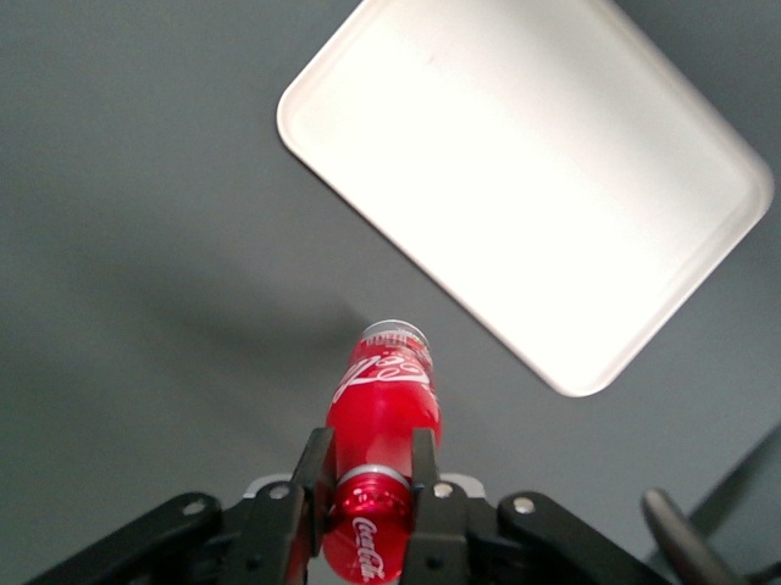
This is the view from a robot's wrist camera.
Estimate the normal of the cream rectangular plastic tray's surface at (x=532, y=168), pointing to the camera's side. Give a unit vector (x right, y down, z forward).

x=0.06, y=0.13, z=-0.99

